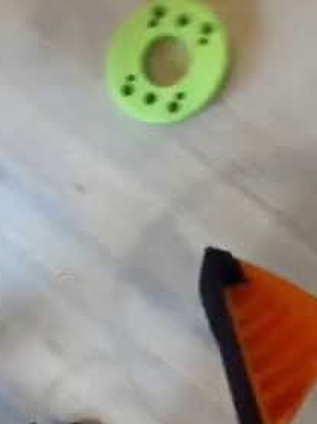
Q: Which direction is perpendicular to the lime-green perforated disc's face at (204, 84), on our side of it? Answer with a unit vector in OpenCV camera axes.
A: [-0.14, 0.02, -0.99]
